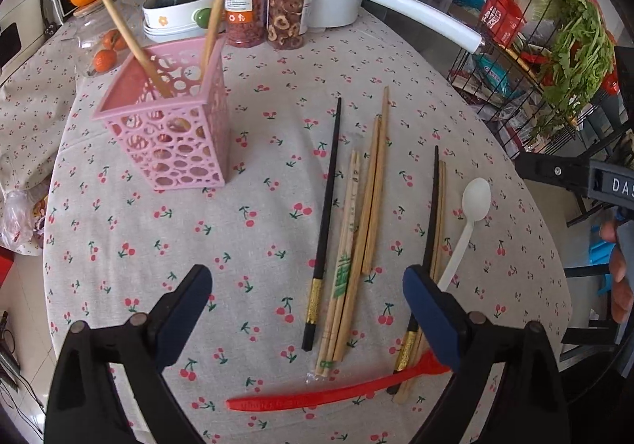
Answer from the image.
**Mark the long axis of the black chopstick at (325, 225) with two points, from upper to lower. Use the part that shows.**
(339, 97) and (306, 351)

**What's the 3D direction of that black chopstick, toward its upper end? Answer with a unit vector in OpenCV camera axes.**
x=0.13, y=-0.91, z=0.40

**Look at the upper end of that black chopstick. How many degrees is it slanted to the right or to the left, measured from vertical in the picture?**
8 degrees right

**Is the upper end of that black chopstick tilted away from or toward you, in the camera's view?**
away

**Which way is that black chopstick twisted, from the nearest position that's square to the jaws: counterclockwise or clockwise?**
CW

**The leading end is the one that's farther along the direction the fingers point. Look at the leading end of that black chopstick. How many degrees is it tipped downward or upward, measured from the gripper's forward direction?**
46 degrees up

